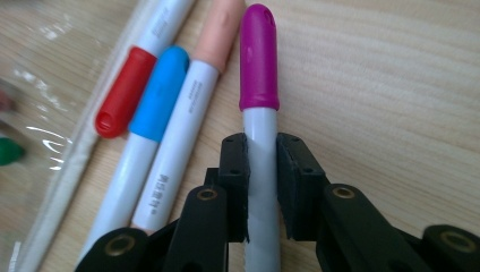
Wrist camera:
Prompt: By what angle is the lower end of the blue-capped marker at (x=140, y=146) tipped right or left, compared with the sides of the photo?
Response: Left by 21°

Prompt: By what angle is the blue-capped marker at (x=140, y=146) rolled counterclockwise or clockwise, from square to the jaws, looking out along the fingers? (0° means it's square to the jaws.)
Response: Clockwise by 21°

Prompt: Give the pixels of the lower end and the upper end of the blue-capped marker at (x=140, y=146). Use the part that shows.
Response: (x=96, y=261) and (x=178, y=47)

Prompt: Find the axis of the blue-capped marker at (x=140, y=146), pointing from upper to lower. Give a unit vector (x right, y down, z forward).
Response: x=-0.34, y=0.94, z=-0.05

